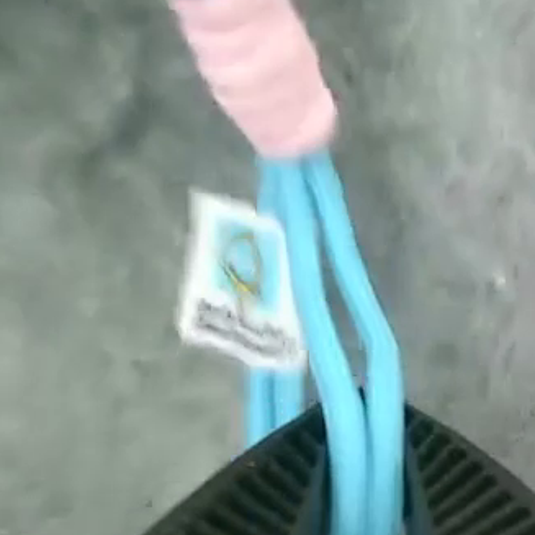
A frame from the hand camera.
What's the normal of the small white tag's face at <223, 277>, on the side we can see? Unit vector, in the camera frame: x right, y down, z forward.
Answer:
x=-0.06, y=-0.05, z=-1.00
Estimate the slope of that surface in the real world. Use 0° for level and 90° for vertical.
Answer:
16°
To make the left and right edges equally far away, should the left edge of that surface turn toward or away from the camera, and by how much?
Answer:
turn it 7° toward the camera
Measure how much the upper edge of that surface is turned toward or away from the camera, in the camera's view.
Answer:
2° away from the camera
